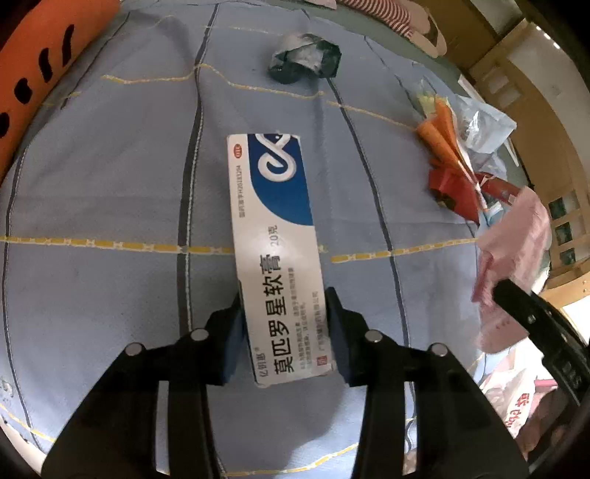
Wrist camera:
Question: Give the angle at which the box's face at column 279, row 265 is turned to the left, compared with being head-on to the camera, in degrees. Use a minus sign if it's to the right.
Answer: -9

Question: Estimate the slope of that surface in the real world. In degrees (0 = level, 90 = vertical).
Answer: 9 degrees

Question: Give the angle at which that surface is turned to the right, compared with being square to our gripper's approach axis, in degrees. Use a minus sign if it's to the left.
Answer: 11

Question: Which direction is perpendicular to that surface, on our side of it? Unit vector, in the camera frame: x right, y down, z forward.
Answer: x=0.23, y=-0.17, z=-0.96

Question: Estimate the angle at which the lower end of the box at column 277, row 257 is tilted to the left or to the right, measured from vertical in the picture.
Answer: 9 degrees right

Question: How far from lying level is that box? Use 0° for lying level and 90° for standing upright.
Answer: 4 degrees

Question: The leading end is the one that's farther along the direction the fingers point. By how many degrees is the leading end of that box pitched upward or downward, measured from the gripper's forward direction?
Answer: 66 degrees up

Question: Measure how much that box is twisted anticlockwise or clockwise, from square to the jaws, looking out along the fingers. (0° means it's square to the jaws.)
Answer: 10 degrees anticlockwise

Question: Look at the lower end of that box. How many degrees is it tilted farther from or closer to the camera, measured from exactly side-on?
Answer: 6 degrees closer

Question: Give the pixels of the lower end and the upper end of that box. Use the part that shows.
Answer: column 298, row 382 and column 259, row 130

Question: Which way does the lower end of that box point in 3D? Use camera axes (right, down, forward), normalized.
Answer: x=0.16, y=0.98, z=-0.14

